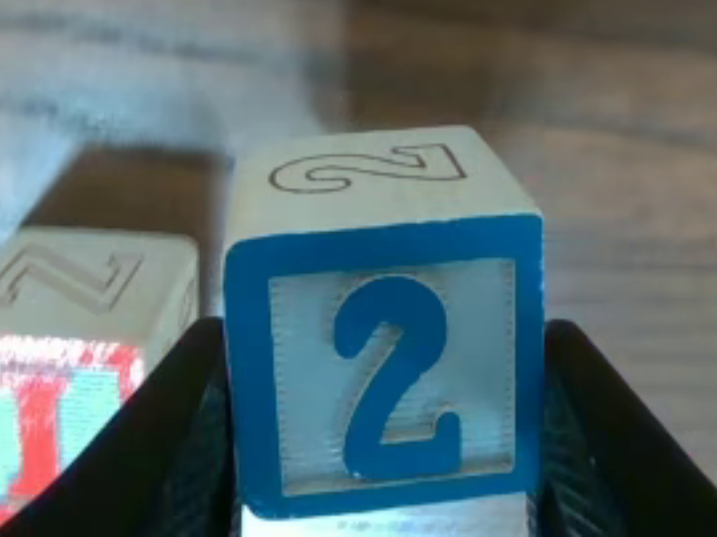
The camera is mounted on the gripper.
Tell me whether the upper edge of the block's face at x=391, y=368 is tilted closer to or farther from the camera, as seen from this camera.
Closer
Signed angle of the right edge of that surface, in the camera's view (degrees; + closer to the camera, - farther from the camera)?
-10
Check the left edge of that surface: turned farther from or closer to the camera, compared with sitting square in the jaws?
Closer
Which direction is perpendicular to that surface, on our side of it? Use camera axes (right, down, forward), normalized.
[0.12, 0.38, -0.92]
